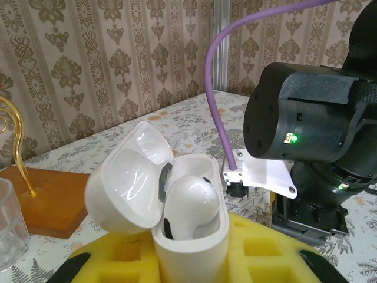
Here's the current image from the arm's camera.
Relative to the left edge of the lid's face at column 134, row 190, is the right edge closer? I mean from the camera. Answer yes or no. No.
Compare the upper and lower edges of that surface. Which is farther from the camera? Upper.
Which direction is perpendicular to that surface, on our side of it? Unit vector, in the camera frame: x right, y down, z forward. (0.72, -0.53, -0.45)
